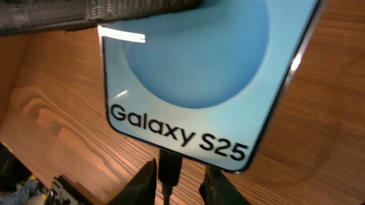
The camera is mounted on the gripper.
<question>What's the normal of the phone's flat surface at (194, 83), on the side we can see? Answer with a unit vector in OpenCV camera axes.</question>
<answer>x=-0.31, y=0.39, z=-0.86</answer>
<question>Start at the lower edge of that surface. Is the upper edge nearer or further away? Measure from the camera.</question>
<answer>nearer</answer>
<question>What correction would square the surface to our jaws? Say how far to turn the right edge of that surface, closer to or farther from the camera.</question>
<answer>turn it 18 deg farther from the camera</answer>
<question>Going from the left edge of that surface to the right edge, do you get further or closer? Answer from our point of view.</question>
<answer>closer</answer>
